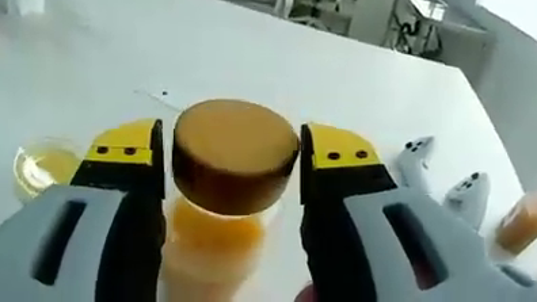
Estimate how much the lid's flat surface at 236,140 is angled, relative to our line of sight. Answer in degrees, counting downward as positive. -38
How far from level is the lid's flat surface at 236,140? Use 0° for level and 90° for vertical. 8°
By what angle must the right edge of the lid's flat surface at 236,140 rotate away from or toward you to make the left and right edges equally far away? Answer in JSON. {"turn": "toward", "degrees": 7}
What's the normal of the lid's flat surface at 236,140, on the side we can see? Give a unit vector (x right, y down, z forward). [0.16, -0.58, -0.80]
